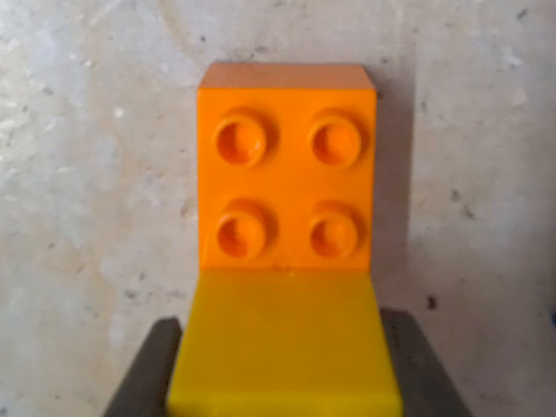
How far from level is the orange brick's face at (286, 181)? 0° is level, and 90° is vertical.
7 degrees
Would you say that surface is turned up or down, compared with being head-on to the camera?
Down
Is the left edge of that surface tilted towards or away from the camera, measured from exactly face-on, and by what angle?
Towards by 2 degrees
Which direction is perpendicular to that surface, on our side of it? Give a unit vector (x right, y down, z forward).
(0.02, 0.34, -0.94)
